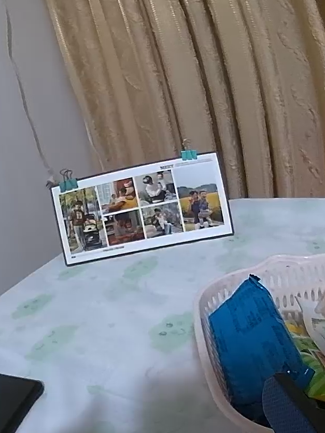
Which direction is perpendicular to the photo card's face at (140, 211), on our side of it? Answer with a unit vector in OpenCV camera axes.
(-0.01, -0.03, -1.00)
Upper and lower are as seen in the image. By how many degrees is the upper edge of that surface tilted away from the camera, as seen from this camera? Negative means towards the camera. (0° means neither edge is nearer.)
3
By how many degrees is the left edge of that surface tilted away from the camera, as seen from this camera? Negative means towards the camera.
5
